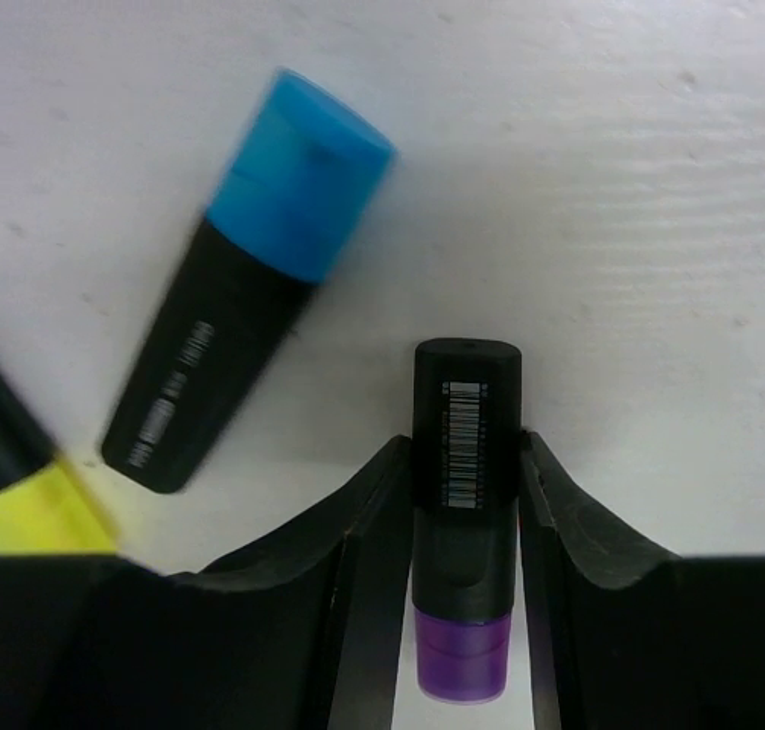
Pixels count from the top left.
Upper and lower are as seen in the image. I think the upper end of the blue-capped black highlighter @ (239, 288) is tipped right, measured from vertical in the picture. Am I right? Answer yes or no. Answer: yes
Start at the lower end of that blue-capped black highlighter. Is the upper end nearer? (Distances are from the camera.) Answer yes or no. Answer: yes
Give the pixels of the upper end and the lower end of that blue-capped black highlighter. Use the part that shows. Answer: (340, 102) and (136, 484)
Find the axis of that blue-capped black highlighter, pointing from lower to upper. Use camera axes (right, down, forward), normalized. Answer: (0.50, -0.72, -0.48)
